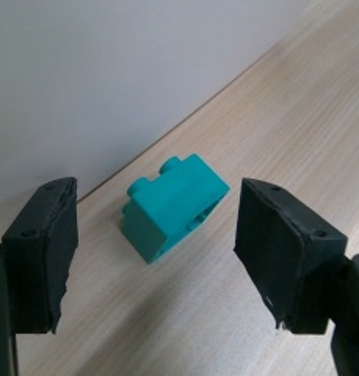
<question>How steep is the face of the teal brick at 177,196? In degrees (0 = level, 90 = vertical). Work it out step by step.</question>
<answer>Normal (right, down, forward): [0.25, -0.47, -0.85]
Up: [0.26, -0.48, -0.84]
Result: 1°</answer>
